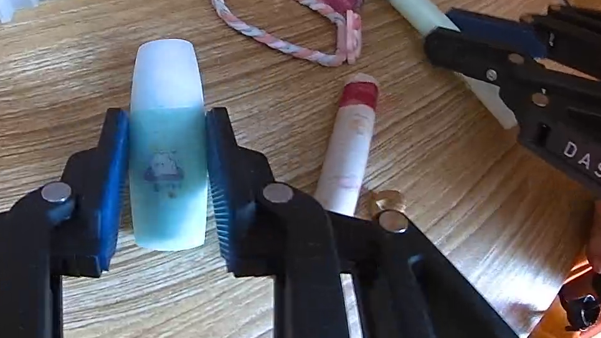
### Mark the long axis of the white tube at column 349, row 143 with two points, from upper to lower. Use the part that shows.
column 363, row 74 and column 330, row 211

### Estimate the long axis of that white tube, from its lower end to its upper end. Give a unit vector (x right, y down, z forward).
(0.27, -0.90, 0.33)

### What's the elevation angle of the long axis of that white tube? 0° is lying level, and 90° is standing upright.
3 deg.

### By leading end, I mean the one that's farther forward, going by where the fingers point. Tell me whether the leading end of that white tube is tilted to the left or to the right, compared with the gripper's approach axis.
Right.

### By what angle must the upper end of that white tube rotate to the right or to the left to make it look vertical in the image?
Turn it left by 13 deg.

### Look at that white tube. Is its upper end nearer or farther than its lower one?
Farther.

